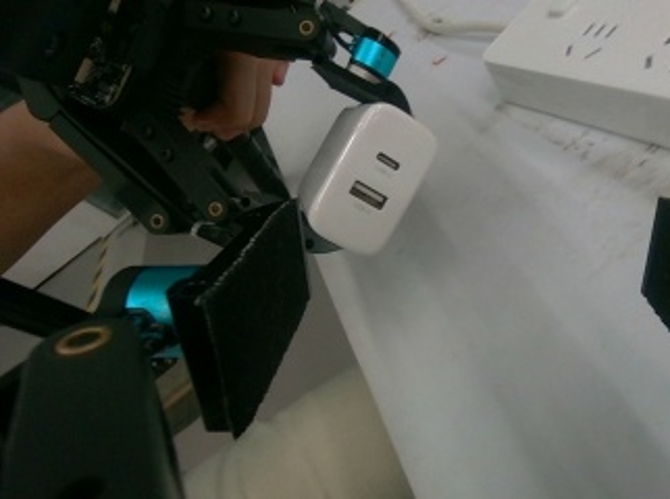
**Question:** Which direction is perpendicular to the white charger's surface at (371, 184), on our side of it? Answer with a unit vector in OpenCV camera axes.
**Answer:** [0.14, 0.26, -0.96]

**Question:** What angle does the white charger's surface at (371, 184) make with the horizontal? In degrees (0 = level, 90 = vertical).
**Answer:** 71 degrees

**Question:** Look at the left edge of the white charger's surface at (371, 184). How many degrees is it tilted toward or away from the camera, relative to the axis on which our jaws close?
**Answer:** 20 degrees toward

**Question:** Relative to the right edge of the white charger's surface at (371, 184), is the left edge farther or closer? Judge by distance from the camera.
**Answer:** closer

